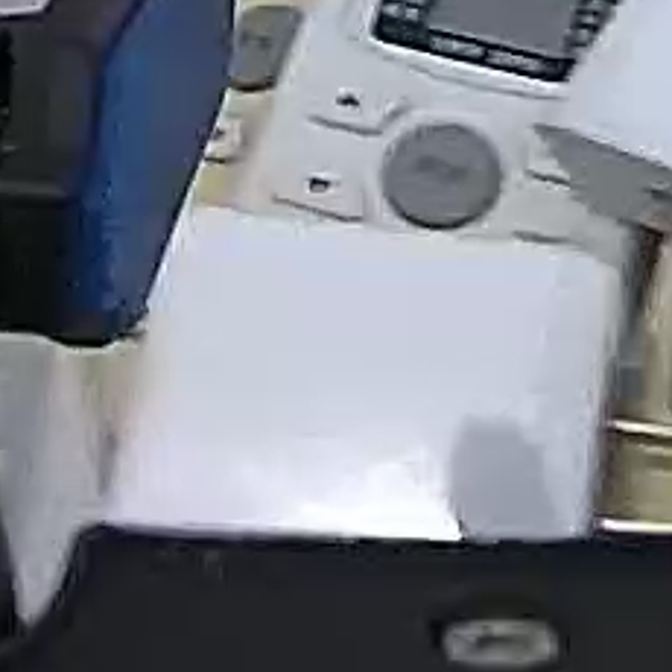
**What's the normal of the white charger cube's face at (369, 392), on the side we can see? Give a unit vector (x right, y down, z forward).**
(-0.15, -0.35, -0.92)

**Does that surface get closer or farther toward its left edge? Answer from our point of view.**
Farther.

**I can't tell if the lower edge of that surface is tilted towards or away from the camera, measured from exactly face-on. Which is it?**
Towards.

